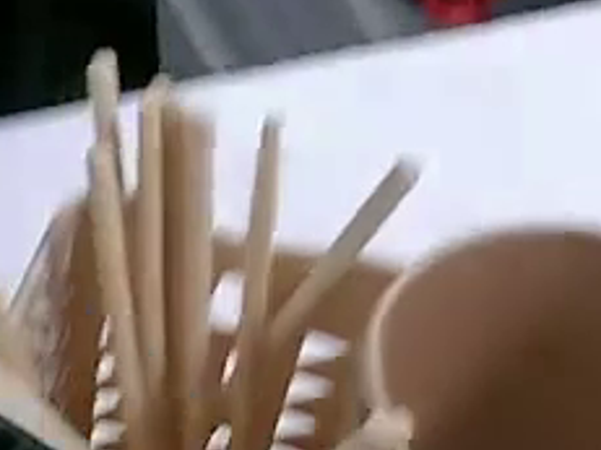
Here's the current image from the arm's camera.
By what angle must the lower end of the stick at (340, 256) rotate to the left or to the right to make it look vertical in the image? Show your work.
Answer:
Ends: lower (270, 344); upper (412, 165)
Result: Turn it right by 38°.
